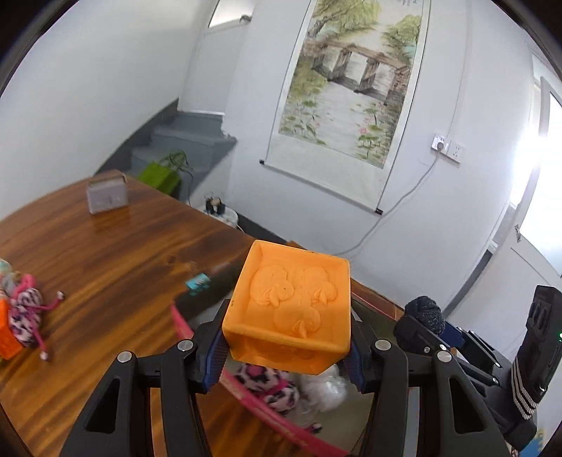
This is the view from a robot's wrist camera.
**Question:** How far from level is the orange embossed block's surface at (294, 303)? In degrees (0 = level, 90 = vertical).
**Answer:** 16°

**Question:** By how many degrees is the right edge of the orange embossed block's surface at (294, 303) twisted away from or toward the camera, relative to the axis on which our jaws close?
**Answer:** 5° away

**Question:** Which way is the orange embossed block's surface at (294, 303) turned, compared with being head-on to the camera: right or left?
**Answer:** Right

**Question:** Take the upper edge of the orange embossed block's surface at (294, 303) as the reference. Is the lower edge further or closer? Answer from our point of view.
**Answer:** Closer

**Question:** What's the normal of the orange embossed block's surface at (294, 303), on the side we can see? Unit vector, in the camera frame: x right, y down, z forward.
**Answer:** [0.08, -0.72, -0.69]

